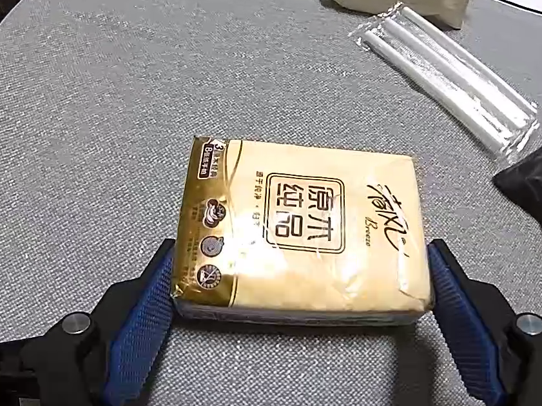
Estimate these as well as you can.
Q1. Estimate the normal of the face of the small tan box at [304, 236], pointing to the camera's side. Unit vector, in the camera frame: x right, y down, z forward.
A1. [0.08, -0.42, -0.90]

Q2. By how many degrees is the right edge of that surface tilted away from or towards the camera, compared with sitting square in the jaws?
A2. Away by 8°

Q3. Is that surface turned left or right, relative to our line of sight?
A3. Right

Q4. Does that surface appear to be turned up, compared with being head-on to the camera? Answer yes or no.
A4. Yes

